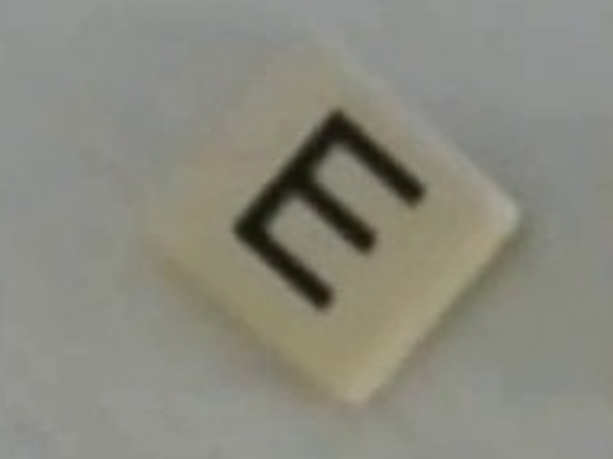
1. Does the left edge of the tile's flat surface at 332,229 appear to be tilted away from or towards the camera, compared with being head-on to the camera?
away
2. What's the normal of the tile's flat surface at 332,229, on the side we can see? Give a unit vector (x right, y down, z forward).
[-0.30, -0.21, -0.93]
